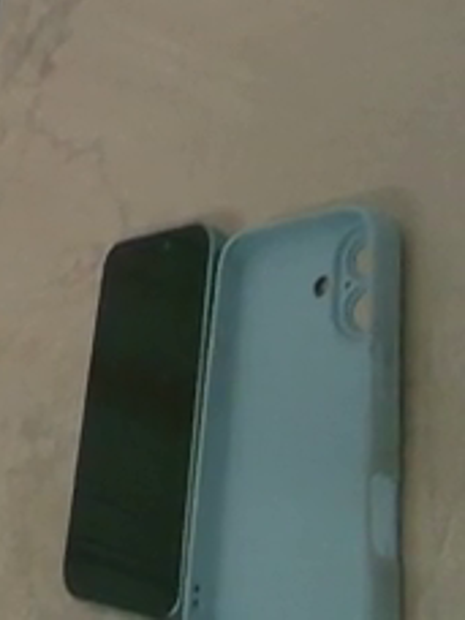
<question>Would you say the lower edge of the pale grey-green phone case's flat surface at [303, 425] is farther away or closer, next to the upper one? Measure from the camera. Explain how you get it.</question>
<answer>Normal (right, down, forward): x=-0.75, y=-0.32, z=-0.58
Result: closer</answer>
